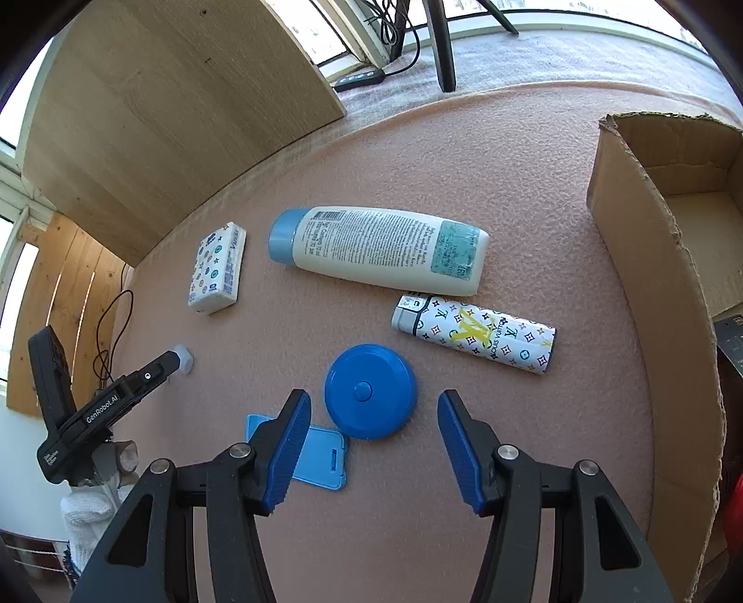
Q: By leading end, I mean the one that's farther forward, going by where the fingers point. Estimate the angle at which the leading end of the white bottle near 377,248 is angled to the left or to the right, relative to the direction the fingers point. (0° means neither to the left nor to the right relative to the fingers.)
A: left by 62°
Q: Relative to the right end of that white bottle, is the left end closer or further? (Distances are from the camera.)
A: further
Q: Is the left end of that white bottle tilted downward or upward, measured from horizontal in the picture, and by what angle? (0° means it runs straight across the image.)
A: up by 7°
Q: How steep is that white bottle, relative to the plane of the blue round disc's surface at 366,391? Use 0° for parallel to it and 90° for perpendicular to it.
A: 3°
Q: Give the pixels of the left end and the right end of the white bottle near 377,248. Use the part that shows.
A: 268,238 and 485,264
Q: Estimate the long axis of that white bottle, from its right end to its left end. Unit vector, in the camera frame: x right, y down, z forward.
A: x=-0.88, y=-0.19, z=0.45
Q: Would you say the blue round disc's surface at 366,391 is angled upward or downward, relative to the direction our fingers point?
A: up
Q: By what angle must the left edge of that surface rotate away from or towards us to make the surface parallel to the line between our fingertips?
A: turn it towards us by 25°
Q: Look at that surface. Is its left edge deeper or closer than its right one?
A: deeper
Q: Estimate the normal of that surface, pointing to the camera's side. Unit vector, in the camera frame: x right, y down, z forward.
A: x=-0.43, y=-0.31, z=-0.85
